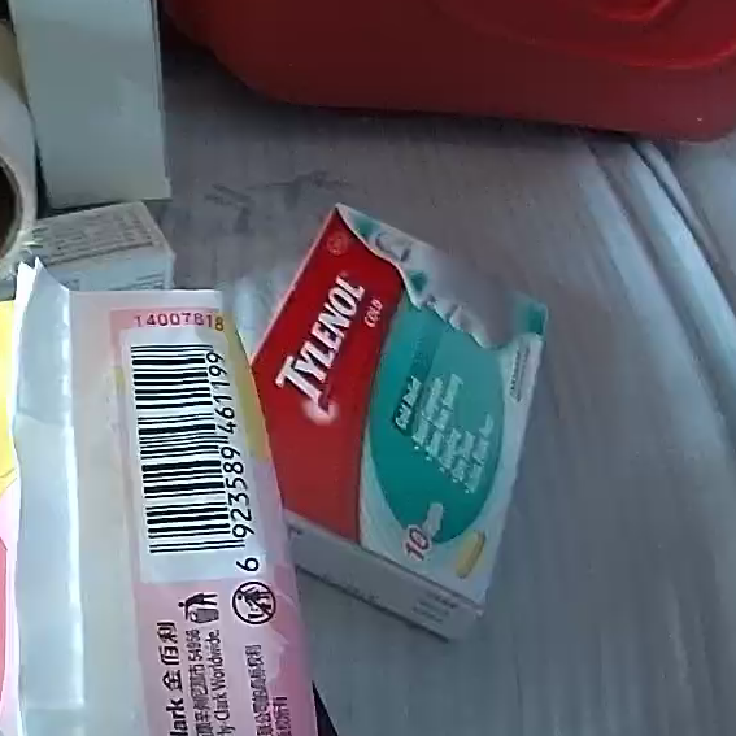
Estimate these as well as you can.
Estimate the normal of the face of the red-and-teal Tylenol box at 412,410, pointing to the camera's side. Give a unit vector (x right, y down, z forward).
(0.31, -0.60, -0.73)

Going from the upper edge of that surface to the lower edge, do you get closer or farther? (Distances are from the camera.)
Closer

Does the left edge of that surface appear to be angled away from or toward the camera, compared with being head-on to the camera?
Toward the camera

